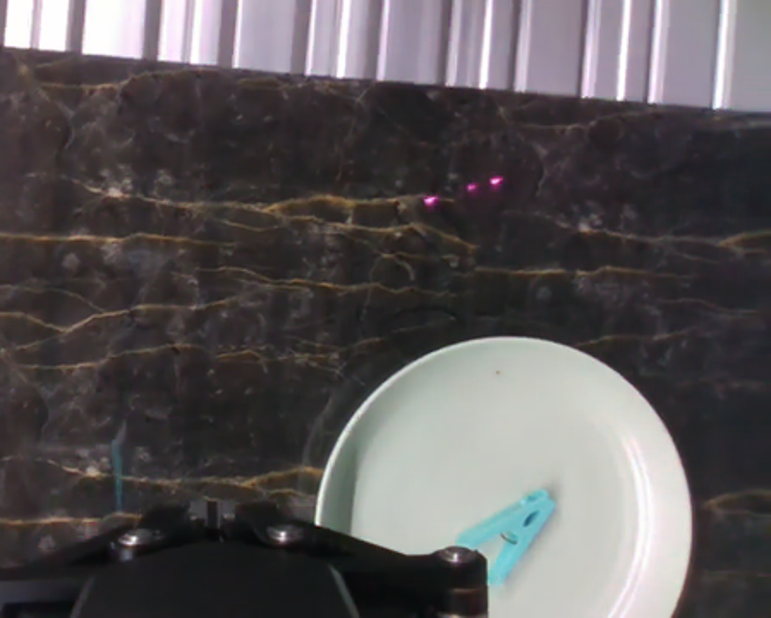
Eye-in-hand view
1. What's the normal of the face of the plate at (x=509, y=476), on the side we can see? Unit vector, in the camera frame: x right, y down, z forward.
[0.27, 0.02, -0.96]
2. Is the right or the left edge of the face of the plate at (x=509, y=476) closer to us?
Left
